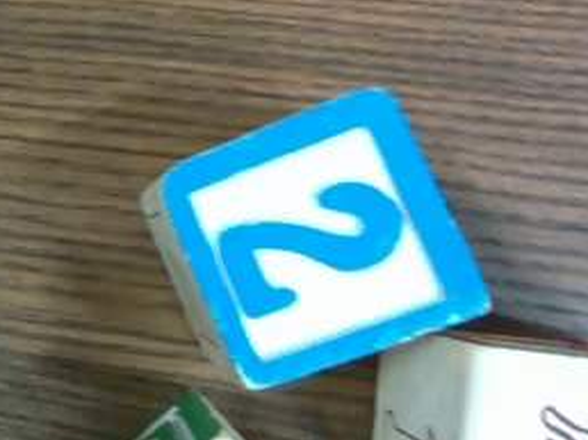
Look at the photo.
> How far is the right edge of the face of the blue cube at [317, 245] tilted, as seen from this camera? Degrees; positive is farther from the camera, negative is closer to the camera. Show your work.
Normal (right, down, forward): x=0.24, y=-0.03, z=-0.97
Result: 15
